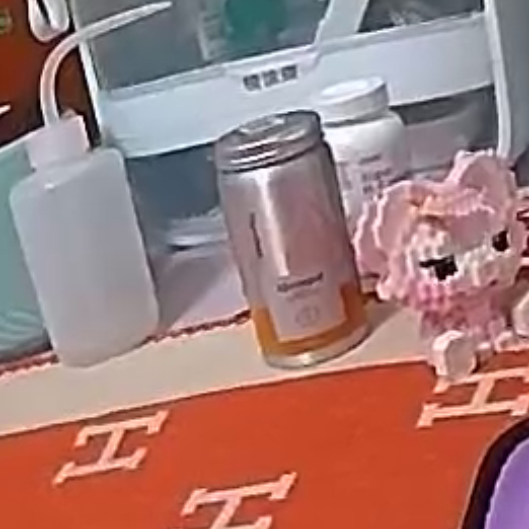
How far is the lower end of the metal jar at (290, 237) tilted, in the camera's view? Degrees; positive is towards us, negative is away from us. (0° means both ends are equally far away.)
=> -16
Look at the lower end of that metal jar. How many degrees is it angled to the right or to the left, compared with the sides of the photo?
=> To the right by 13 deg.
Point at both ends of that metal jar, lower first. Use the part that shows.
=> (320, 358) and (263, 117)
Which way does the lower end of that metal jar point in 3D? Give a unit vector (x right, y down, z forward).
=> [0.27, 0.92, 0.29]
